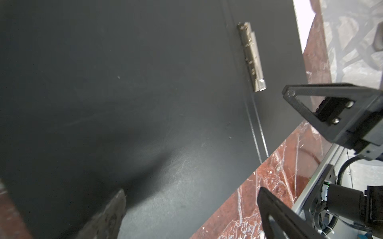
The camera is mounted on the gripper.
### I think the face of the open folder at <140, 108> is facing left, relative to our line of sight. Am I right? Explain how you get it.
Normal (right, down, forward): x=0.53, y=-0.05, z=-0.85
Result: no

